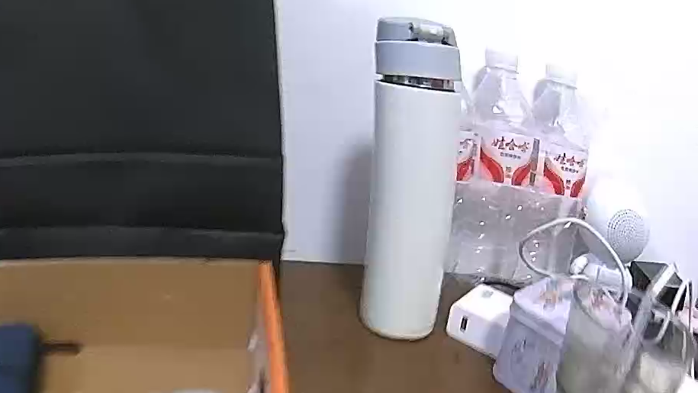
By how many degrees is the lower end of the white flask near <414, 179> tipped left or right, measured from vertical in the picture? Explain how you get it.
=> Ends: lower <394, 340>; upper <416, 17>
Result: 4 degrees left
